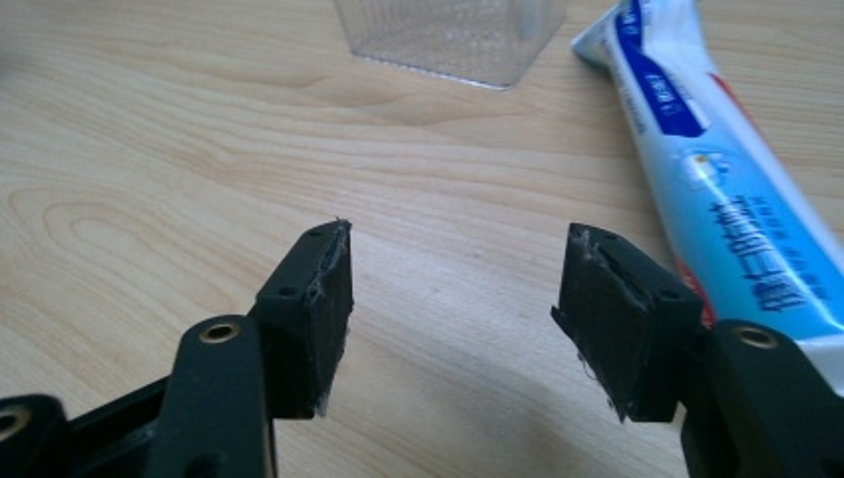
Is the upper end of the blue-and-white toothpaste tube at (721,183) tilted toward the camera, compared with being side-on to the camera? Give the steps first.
Ends: upper (622,0); lower (838,396)
Axis, lower to upper (right, down, forward): (0.03, -0.80, 0.60)
Result: No.
